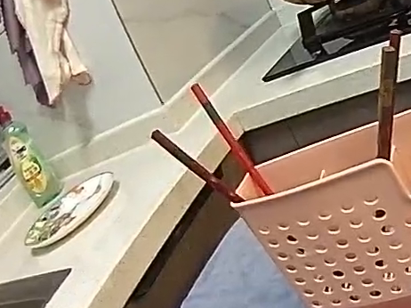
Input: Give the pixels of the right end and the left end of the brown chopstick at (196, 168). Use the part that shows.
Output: (240, 203) and (152, 131)
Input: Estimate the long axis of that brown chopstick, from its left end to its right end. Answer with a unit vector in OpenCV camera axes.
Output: (0.79, 0.61, 0.01)
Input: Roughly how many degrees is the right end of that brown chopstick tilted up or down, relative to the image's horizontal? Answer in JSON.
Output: {"direction": "down", "degrees": 39}
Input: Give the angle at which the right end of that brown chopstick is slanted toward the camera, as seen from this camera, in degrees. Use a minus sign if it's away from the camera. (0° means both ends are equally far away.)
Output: -1
